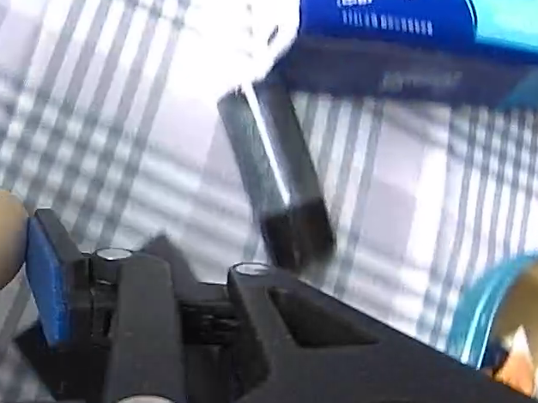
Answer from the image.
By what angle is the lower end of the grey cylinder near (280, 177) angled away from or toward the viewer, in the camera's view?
5° toward the viewer.

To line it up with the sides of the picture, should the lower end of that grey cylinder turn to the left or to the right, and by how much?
Turn it 16° to the left.

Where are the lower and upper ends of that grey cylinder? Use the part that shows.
(305, 271) and (251, 83)

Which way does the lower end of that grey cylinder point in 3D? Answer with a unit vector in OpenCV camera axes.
(0.29, 0.95, -0.06)

